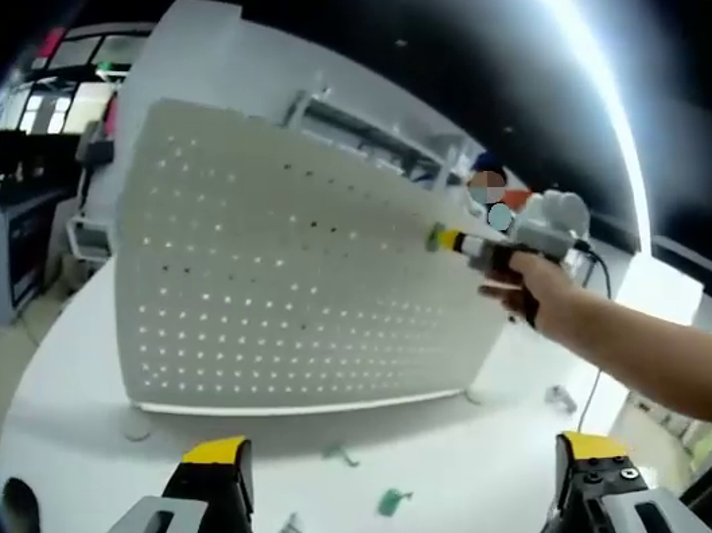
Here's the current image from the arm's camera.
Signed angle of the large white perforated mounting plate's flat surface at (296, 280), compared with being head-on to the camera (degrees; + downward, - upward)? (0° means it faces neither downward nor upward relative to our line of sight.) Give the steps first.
Normal (right, down, forward): [0.43, 0.33, -0.84]
Result: 22
